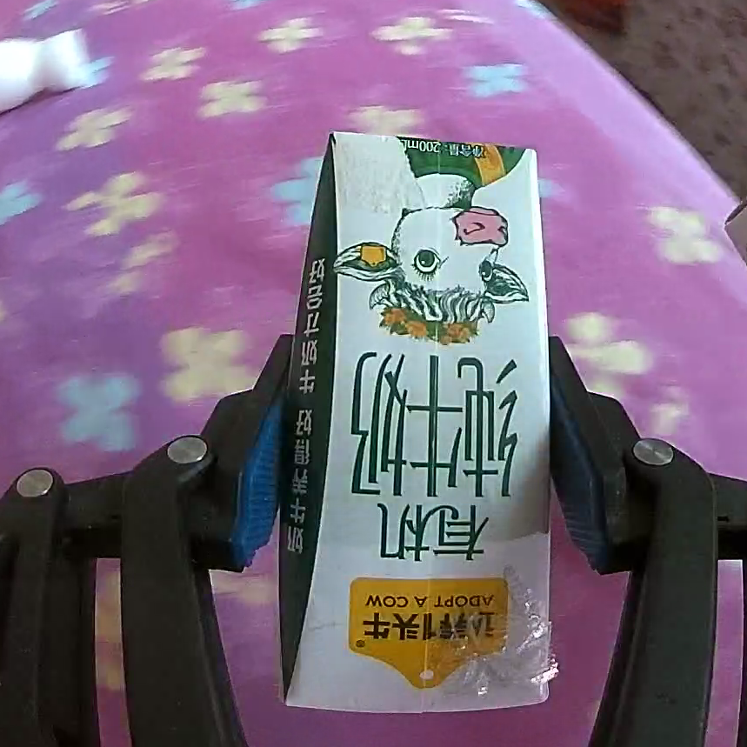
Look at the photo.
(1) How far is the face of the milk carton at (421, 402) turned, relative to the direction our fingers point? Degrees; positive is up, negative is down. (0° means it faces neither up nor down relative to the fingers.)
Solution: 42
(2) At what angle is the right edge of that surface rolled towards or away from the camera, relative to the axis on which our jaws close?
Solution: 5 degrees away from the camera
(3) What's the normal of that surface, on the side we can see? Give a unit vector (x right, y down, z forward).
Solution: x=0.03, y=-0.18, z=-0.98
